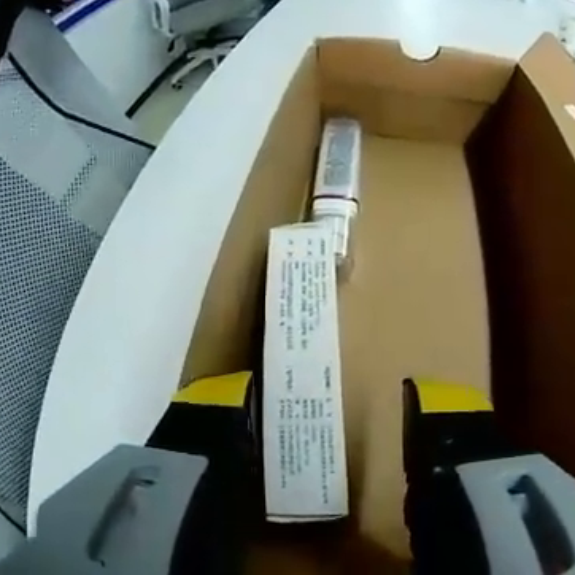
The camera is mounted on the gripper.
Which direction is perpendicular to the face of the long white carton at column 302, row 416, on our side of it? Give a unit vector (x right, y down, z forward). x=-0.12, y=-0.56, z=-0.82
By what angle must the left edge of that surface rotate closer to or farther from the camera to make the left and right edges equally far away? turn it closer to the camera by 5 degrees
